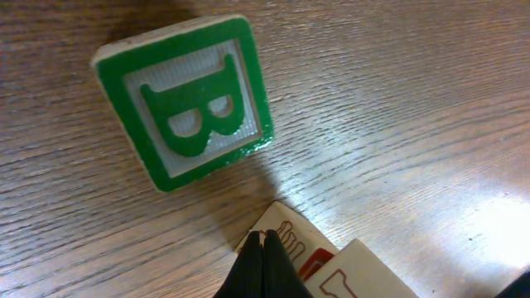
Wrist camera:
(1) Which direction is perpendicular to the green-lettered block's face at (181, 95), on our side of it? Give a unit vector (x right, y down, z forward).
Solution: [0.46, 0.36, -0.81]
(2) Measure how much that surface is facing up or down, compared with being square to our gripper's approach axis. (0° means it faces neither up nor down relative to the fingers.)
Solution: 2 degrees up
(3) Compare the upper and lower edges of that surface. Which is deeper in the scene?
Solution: the lower edge
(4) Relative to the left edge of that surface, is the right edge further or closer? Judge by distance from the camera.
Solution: further
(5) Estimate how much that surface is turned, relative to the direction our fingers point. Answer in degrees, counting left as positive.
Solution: -28
